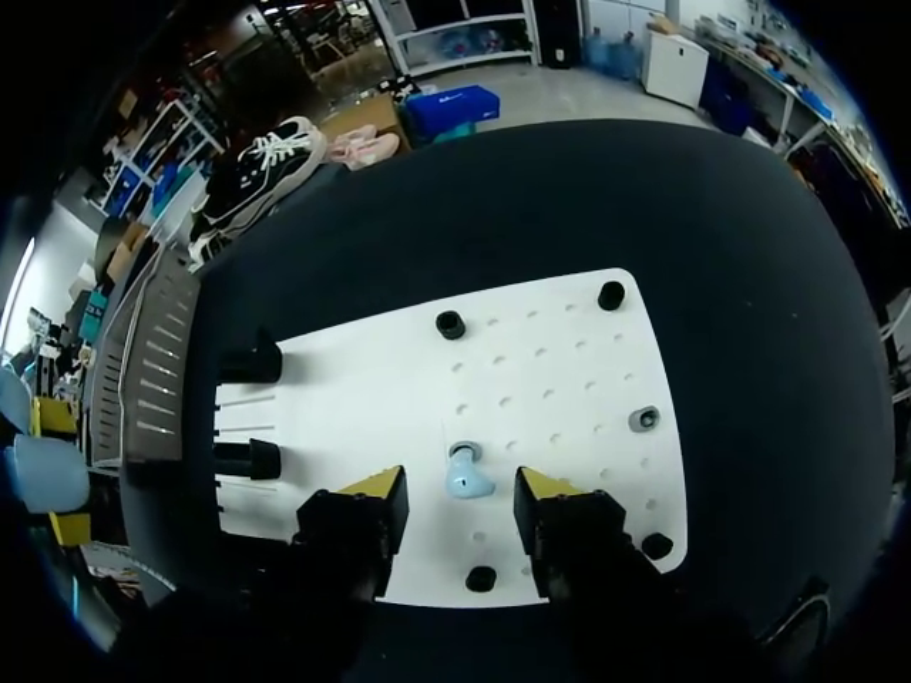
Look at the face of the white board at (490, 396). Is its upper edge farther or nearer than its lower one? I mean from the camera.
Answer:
farther
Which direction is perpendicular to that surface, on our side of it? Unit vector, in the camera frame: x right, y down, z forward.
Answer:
(-0.24, -0.34, -0.91)
